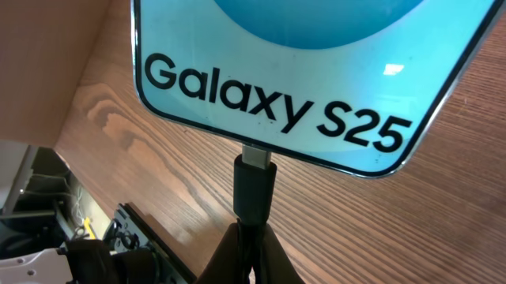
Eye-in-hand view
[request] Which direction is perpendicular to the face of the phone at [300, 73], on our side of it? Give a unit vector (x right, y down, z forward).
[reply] [-0.22, 0.43, -0.88]
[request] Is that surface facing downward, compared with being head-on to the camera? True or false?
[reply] True.
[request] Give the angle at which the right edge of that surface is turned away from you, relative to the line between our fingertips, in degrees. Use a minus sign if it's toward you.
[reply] -13
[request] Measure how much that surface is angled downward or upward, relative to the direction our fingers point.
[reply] Down by 1 degree.
